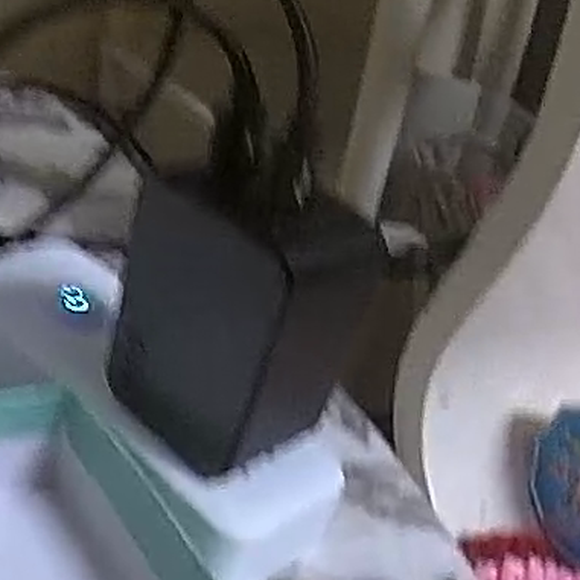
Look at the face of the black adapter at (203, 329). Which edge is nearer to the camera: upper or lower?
the upper edge
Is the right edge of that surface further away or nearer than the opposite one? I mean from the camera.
nearer
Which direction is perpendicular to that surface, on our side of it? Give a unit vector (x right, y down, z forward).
[-0.58, 0.30, -0.76]
